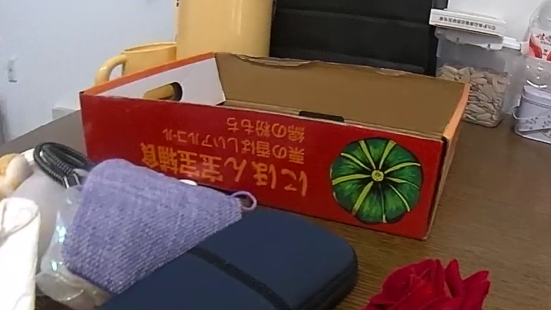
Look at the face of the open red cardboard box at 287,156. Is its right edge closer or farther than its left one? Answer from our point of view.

Closer.

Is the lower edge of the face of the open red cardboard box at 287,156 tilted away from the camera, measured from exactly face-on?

Yes.

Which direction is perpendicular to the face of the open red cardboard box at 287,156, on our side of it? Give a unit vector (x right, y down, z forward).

(-0.45, 0.36, -0.81)

